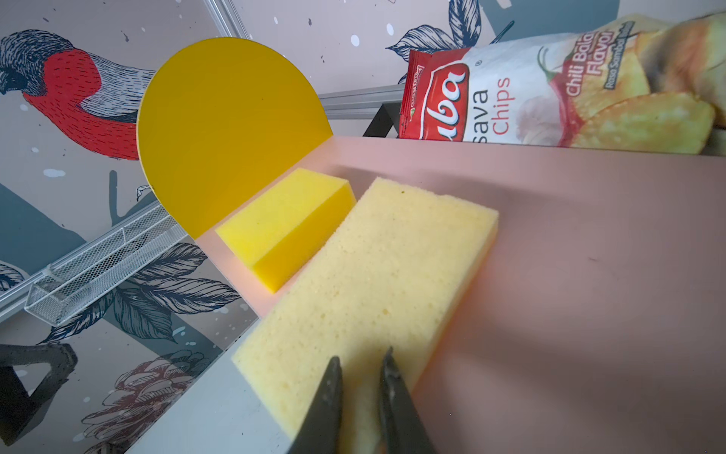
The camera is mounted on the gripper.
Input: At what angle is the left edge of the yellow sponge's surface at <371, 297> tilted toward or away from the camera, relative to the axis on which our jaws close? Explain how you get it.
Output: Normal (right, down, forward): [-0.26, -0.64, -0.72]
Line between the fingertips: [1.00, 0.00, 0.01]
Result: 15° away
